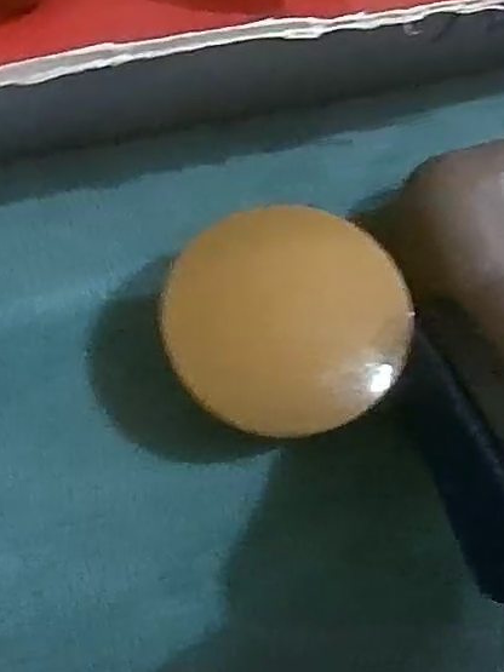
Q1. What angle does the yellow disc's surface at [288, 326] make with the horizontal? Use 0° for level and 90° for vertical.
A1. 6 deg

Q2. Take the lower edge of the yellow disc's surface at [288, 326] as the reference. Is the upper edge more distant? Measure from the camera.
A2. yes

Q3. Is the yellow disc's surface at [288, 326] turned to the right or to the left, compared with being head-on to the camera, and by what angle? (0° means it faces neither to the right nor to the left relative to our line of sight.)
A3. 5 deg to the right

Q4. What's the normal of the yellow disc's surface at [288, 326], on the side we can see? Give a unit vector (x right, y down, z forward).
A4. (0.04, -0.29, -0.96)

